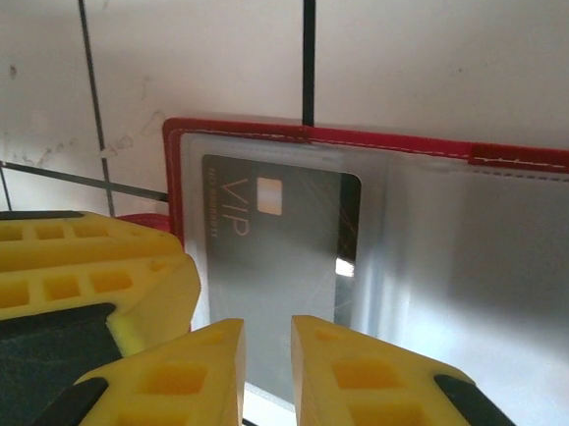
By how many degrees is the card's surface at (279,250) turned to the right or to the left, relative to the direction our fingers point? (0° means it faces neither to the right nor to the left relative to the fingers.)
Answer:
31° to the left.
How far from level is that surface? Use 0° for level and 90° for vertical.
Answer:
2°.
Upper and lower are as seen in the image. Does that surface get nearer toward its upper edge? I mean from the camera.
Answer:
Yes.
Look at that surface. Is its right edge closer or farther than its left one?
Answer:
Closer.
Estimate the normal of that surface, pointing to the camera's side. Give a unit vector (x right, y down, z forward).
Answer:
(-0.47, 0.35, -0.81)
